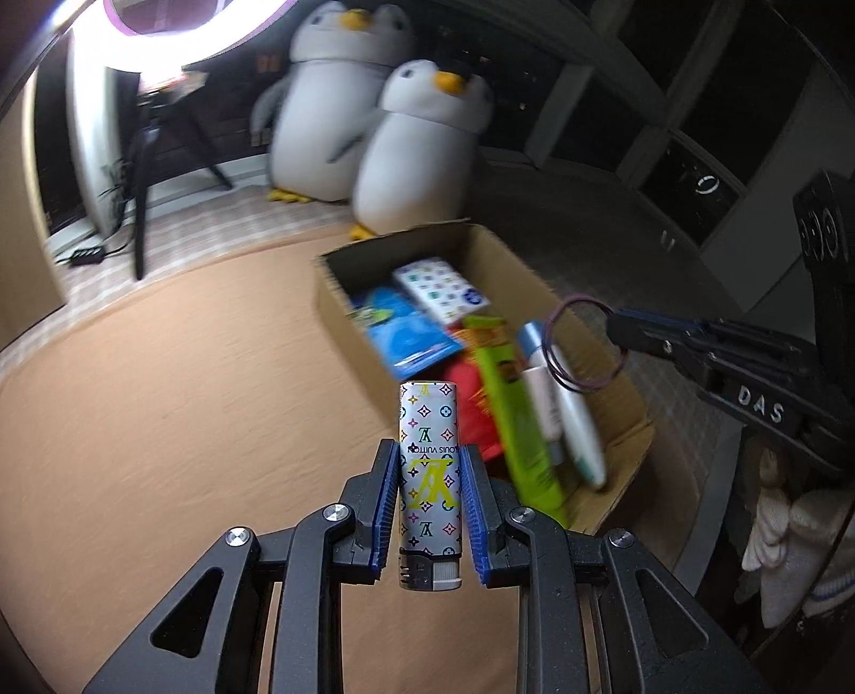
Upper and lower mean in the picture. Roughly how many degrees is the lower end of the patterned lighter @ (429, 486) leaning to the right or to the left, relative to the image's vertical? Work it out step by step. Ends: lower (431, 590); upper (427, 381)
Result: 1 degree right
